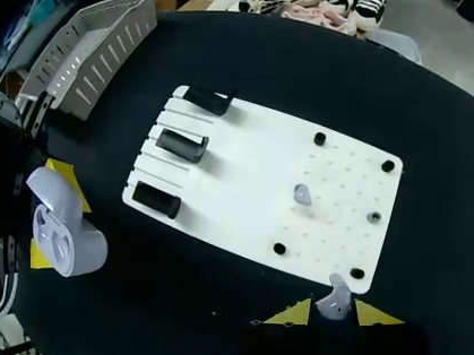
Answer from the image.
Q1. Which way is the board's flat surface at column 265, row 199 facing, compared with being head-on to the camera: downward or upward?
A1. Upward.

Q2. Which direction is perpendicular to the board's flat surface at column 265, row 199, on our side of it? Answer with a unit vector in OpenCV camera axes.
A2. (-0.19, -0.28, -0.94)

